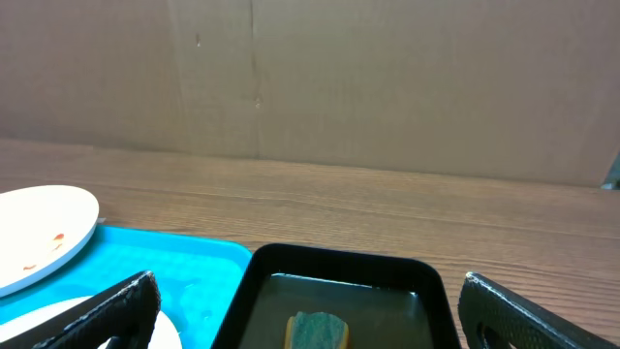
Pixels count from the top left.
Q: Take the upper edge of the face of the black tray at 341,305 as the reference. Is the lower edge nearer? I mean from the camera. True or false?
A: true
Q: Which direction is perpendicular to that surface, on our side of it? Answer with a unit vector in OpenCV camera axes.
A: x=0.04, y=-0.90, z=-0.44
